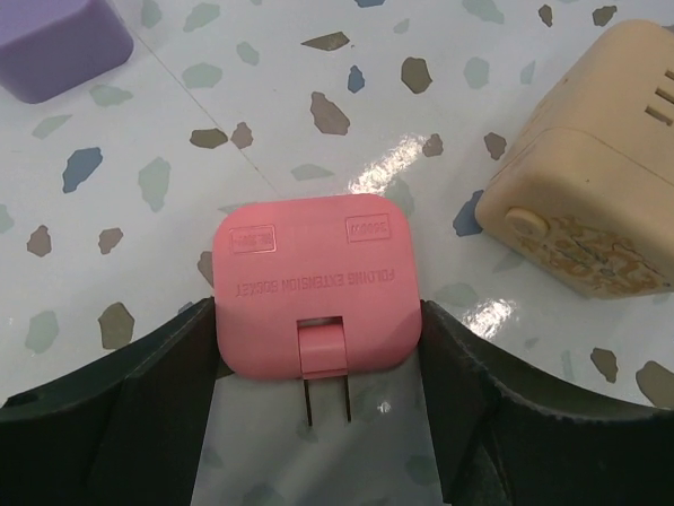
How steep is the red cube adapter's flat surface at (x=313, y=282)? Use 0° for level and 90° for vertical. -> 1 degree
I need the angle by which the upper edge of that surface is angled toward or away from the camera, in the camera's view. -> 6 degrees away
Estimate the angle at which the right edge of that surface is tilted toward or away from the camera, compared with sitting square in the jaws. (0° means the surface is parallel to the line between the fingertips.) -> 1 degree away
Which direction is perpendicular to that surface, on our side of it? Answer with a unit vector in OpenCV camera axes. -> (0.02, -0.17, -0.99)
